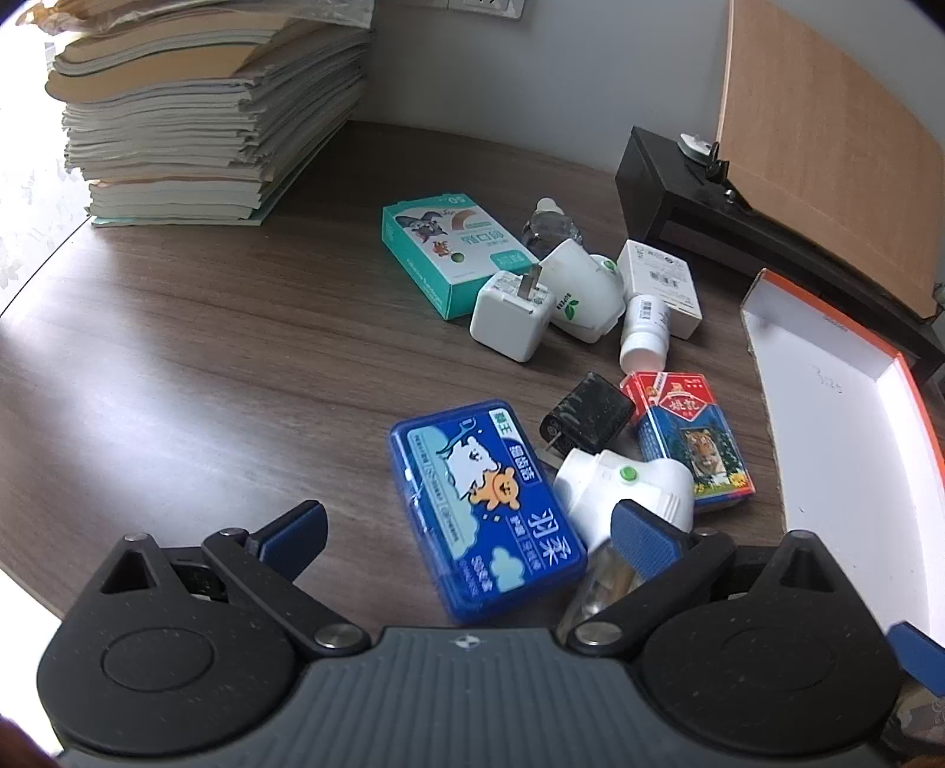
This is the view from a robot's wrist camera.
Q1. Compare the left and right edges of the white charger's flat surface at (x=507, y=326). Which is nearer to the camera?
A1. right

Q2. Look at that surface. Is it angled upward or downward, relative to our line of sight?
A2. down

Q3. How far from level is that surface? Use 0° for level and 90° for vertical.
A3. 87°

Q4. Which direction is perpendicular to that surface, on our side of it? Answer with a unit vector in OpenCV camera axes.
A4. (-0.46, 0.62, -0.64)

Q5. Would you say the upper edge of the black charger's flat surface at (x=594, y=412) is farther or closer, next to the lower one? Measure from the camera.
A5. farther

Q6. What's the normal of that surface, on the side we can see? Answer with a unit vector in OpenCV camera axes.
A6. (0.15, -0.63, -0.76)

